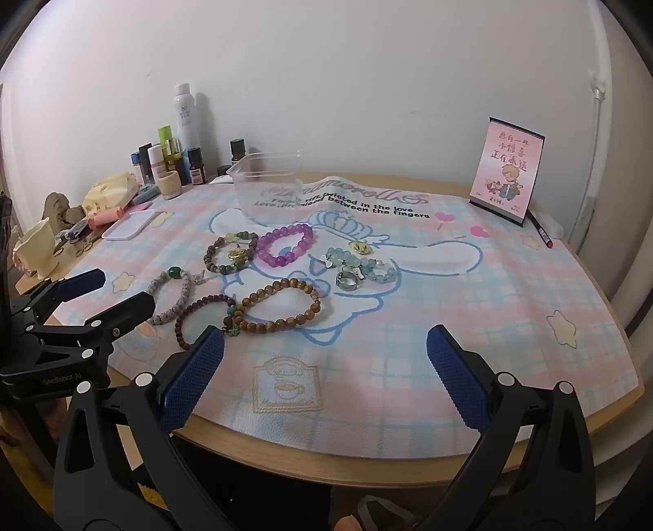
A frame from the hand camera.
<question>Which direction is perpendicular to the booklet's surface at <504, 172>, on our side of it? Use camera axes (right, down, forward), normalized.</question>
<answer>[-0.67, 0.03, -0.75]</answer>
